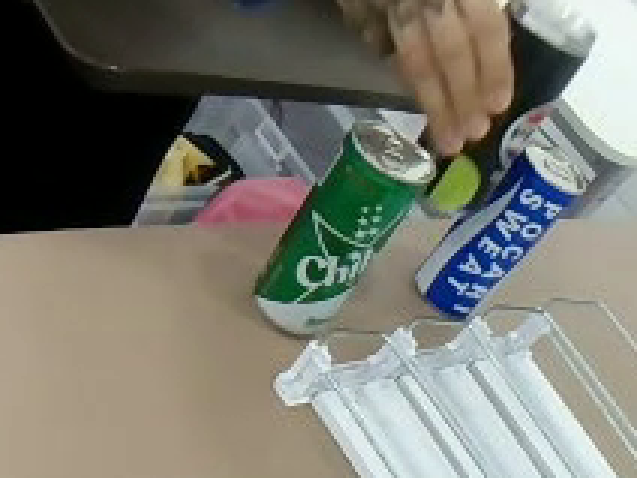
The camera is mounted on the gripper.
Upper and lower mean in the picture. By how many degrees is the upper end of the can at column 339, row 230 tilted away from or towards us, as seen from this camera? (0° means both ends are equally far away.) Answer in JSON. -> {"direction": "towards", "degrees": 32}
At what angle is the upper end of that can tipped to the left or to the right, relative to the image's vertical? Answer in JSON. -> {"direction": "right", "degrees": 34}
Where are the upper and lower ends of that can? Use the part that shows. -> column 404, row 136 and column 275, row 324
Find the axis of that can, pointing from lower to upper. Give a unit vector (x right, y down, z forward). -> x=0.46, y=-0.71, z=-0.53
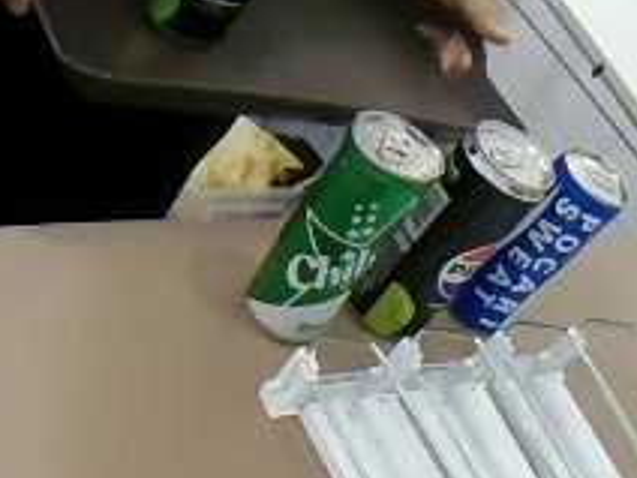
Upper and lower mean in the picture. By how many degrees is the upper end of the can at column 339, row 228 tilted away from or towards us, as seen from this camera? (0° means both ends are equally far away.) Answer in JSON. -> {"direction": "towards", "degrees": 35}
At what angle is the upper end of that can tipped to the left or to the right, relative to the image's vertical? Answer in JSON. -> {"direction": "right", "degrees": 34}
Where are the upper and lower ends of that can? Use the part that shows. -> column 412, row 125 and column 270, row 333
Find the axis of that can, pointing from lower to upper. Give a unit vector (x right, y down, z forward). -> x=0.44, y=-0.69, z=-0.58
